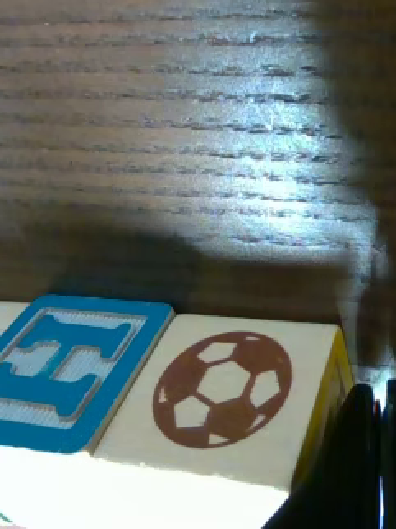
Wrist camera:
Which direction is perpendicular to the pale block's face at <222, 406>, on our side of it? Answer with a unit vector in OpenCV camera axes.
x=-0.32, y=-0.66, z=-0.68
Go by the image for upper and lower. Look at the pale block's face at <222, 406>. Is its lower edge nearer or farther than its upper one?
nearer
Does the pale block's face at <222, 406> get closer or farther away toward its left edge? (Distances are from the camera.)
farther away
